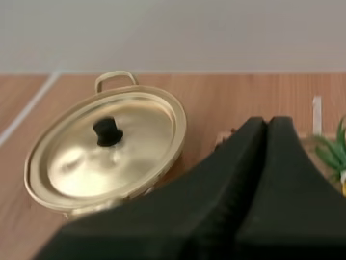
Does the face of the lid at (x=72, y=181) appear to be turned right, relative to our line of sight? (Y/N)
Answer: N
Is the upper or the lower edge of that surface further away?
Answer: upper
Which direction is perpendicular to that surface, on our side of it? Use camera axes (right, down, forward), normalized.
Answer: [-0.28, -0.66, -0.70]
